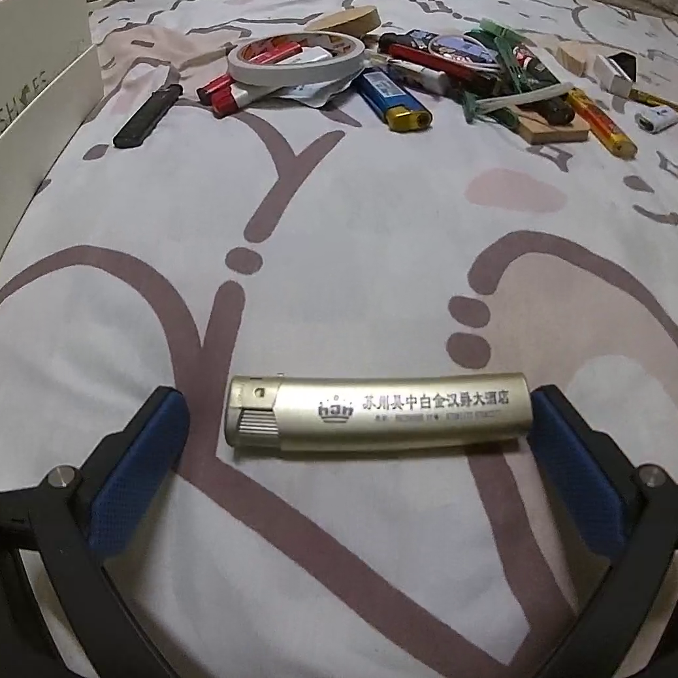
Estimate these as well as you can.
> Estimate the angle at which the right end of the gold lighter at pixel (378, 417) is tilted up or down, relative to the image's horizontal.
up by 2°
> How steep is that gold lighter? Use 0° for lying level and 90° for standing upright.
0°
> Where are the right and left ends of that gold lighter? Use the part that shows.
(532, 404) and (224, 415)
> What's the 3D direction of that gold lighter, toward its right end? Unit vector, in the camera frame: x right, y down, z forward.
x=1.00, y=-0.02, z=-0.04
